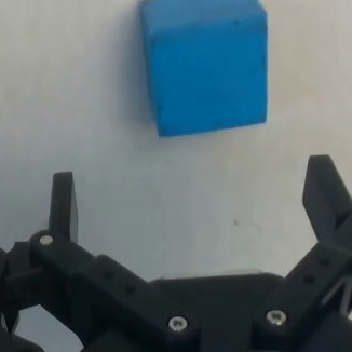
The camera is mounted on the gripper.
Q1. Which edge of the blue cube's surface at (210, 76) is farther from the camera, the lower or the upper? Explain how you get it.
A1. Normal (right, down, forward): x=0.12, y=0.47, z=-0.87
Result: Lower.

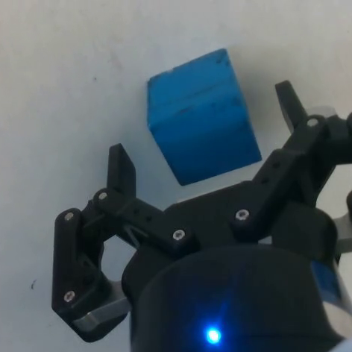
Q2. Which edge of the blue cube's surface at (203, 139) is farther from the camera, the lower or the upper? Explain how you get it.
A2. Normal (right, down, forward): x=0.05, y=0.65, z=-0.76
Result: Lower.

